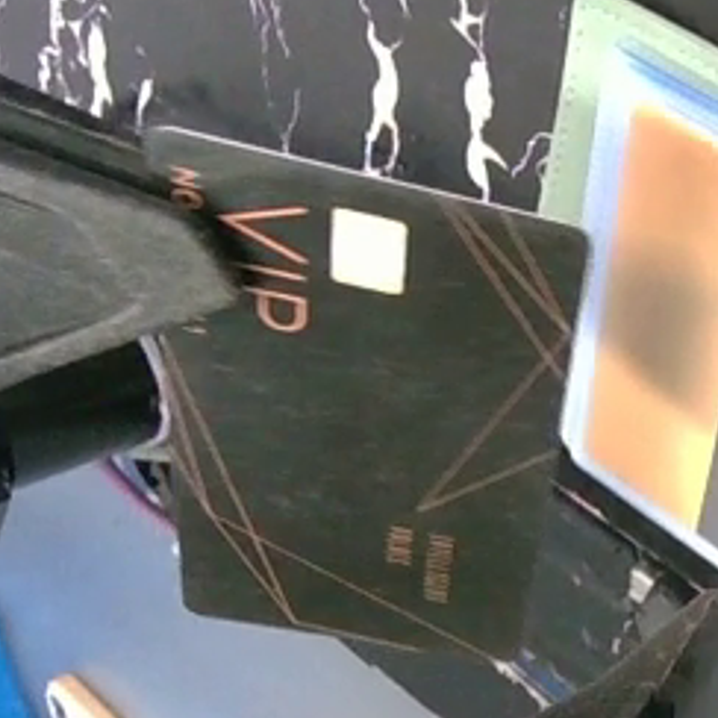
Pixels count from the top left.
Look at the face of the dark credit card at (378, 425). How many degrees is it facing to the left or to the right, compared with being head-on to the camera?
19° left.
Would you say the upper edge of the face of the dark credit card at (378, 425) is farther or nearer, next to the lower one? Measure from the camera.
Nearer.
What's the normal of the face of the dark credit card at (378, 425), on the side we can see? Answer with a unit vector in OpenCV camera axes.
(-0.29, 0.53, -0.80)
